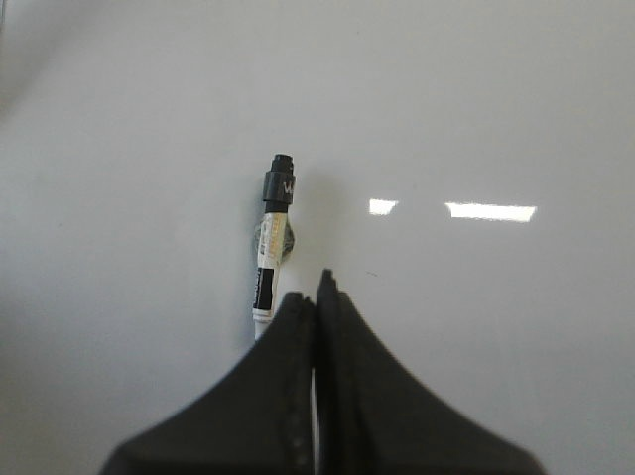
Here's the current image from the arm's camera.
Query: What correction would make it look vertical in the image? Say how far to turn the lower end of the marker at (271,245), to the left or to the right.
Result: Turn it right by 7°
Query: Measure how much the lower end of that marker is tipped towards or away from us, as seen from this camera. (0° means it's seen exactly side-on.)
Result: Away by 3°
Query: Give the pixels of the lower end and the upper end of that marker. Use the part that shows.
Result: (259,338) and (283,154)
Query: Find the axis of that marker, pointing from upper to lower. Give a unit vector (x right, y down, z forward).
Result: [-0.13, 0.99, 0.02]
